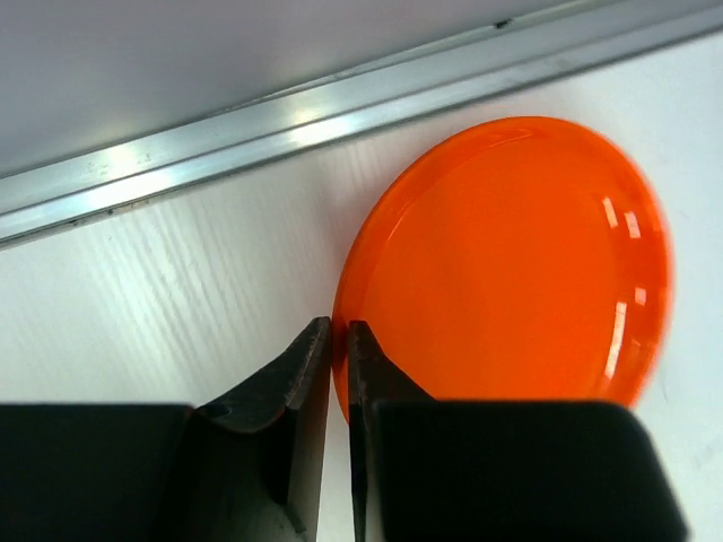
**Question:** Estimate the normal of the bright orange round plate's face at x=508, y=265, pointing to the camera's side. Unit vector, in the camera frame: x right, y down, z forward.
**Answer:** (0.17, 0.15, -0.97)

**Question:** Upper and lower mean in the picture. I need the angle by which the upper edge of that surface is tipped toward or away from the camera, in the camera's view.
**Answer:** 9° toward.

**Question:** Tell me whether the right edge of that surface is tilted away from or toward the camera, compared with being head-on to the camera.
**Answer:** Away.

